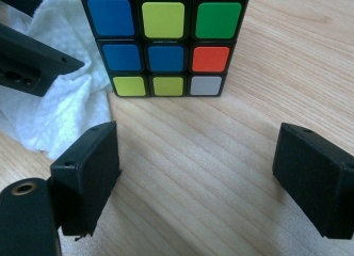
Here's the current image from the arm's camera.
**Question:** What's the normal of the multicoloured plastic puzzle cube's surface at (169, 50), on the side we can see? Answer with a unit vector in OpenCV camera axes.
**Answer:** x=0.00, y=0.87, z=-0.48

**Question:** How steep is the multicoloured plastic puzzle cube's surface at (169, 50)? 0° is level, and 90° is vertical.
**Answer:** 90°

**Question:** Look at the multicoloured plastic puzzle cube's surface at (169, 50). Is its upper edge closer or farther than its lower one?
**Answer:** closer

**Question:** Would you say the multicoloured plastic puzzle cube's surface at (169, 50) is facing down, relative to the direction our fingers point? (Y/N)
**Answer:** Y

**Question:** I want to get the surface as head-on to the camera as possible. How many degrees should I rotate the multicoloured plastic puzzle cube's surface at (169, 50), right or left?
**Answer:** turn it right by 1°

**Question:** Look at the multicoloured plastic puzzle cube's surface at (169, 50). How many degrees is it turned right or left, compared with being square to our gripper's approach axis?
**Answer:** 0°

